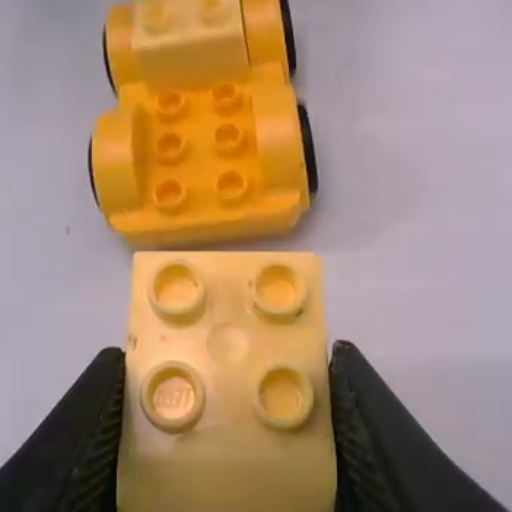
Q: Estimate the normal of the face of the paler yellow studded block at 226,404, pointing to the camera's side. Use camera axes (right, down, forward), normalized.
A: x=0.01, y=-0.36, z=-0.93
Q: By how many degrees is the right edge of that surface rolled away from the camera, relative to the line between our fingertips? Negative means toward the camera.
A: -2
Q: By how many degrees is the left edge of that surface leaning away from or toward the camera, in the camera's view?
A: Away from the camera by 2 degrees.
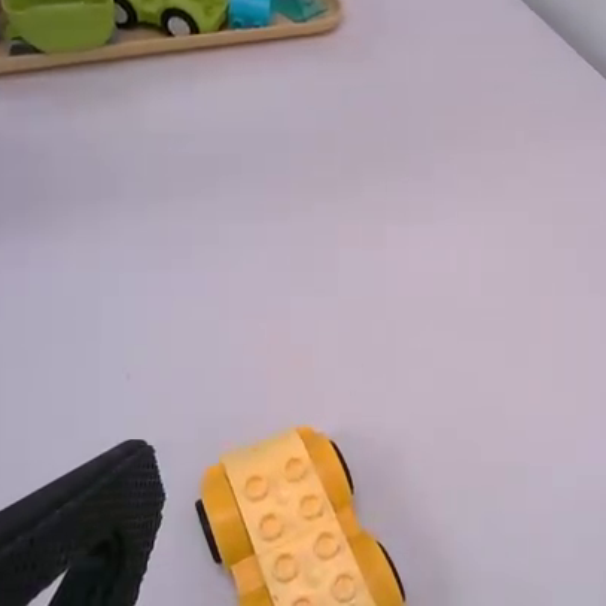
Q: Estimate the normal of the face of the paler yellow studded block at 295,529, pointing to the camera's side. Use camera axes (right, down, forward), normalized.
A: x=-0.06, y=-0.56, z=-0.83
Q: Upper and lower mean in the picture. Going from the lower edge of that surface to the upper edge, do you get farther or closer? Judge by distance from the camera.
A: Farther.
